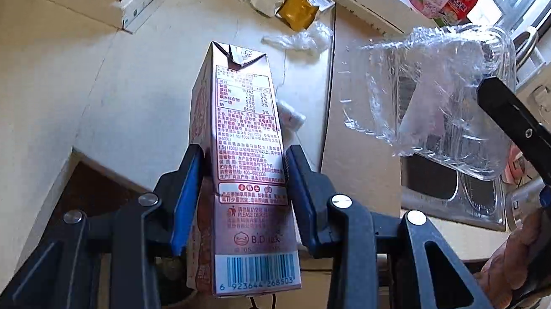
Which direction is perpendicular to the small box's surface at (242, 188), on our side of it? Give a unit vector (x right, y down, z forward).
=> (0.37, -0.35, -0.86)
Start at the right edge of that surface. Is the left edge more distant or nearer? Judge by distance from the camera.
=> nearer
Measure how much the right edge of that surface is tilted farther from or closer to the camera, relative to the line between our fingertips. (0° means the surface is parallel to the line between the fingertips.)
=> 14 degrees farther
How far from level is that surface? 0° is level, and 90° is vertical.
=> 3 degrees
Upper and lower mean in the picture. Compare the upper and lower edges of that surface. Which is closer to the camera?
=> lower
